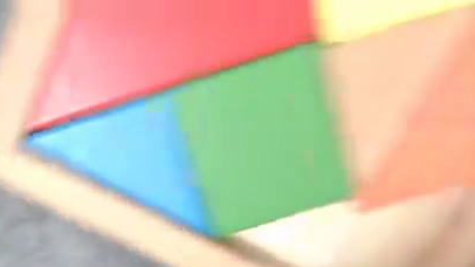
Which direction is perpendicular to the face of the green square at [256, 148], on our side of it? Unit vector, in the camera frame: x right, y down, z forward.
[-0.07, 0.16, -0.99]
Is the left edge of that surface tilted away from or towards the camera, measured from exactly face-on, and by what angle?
away by 2 deg
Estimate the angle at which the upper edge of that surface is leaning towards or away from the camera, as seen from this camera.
towards by 10 deg
